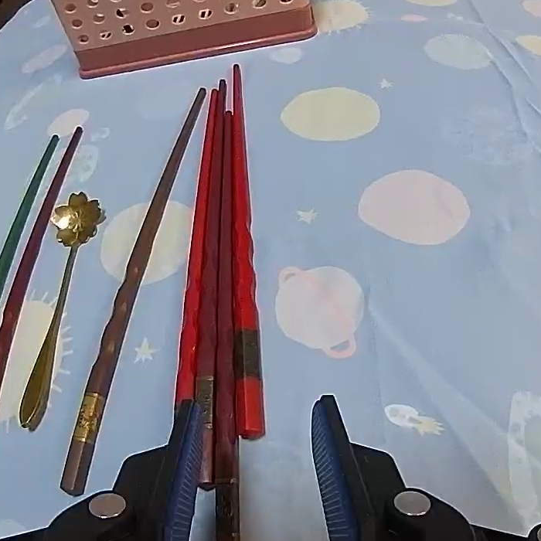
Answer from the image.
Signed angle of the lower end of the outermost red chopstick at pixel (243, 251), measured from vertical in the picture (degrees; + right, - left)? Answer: 2
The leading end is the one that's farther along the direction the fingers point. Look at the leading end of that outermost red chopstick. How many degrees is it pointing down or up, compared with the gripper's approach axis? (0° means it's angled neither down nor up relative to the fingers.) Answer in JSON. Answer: {"direction": "up", "degrees": 41}
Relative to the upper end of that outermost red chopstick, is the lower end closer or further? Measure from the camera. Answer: closer
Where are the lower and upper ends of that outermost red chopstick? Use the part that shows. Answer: (252, 438) and (236, 64)
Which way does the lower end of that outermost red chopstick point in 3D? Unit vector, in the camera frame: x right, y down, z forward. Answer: x=0.07, y=0.79, z=-0.60
